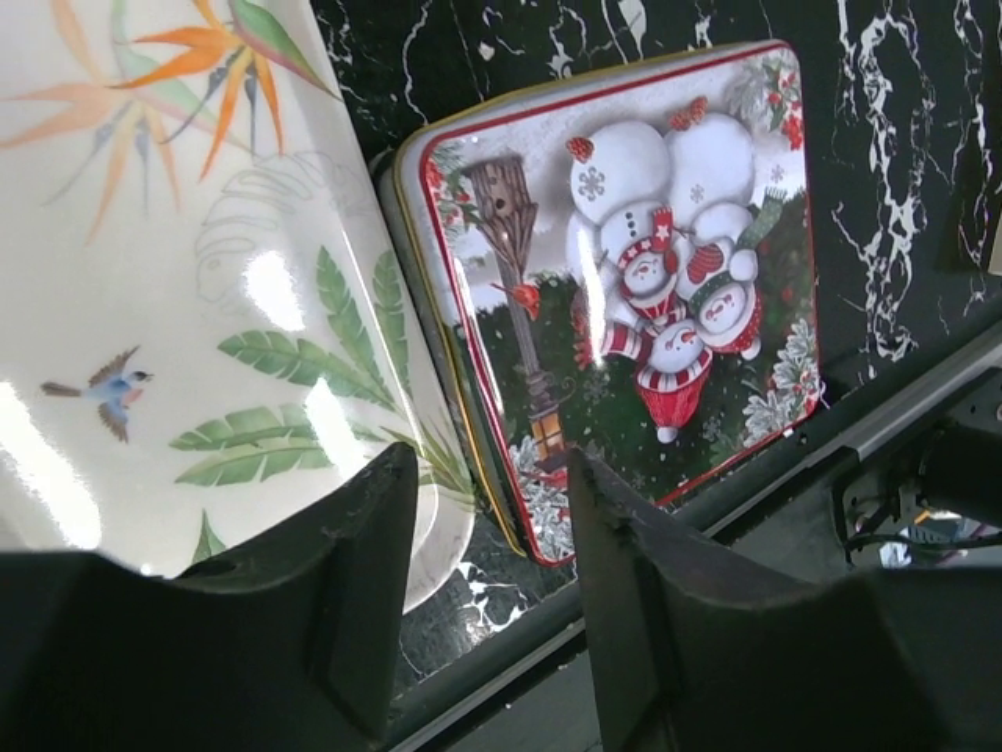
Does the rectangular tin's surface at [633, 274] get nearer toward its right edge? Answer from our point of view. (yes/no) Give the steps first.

Normal (right, down, forward): x=0.46, y=0.20, z=-0.86
Result: No.

